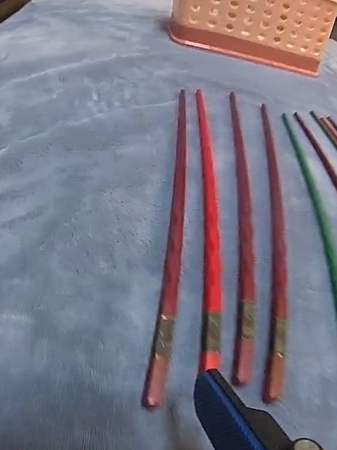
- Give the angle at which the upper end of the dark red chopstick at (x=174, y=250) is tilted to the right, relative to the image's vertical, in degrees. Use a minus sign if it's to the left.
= 6
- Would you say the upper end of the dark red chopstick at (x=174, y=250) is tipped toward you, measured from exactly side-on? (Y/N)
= N
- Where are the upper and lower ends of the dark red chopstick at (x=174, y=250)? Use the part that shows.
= (x=182, y=90) and (x=150, y=409)
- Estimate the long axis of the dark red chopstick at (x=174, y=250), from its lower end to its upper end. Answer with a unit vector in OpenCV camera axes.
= (0.08, -0.75, 0.66)
